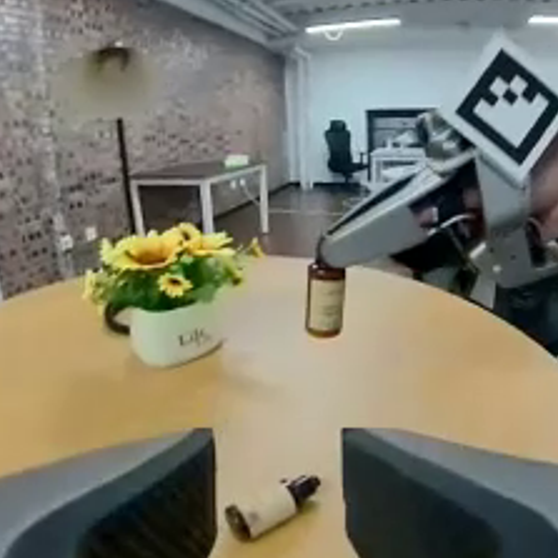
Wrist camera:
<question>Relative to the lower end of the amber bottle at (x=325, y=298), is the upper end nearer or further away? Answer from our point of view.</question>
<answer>nearer</answer>
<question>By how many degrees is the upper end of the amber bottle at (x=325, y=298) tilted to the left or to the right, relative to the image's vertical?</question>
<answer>right by 3°</answer>
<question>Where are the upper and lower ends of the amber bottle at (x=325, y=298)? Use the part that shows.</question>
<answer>(x=328, y=259) and (x=323, y=337)</answer>
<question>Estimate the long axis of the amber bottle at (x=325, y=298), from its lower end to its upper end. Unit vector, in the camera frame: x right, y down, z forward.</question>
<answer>(0.03, -0.97, -0.26)</answer>
